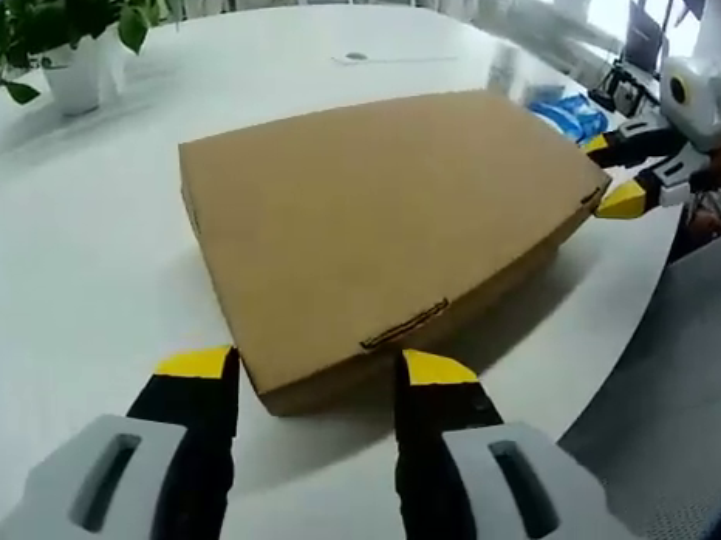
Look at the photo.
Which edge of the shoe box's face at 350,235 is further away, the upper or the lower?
Upper.

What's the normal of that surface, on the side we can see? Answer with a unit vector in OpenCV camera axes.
x=0.11, y=-0.57, z=-0.82

